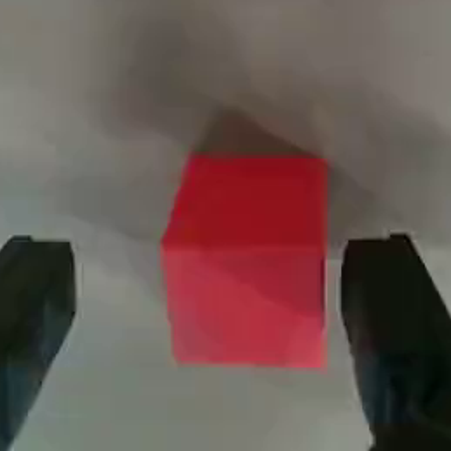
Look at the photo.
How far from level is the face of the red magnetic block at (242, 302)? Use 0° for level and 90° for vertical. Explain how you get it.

Normal (right, down, forward): [-0.12, 0.59, -0.80]
Up: [-0.11, 0.64, -0.76]
Result: 4 degrees

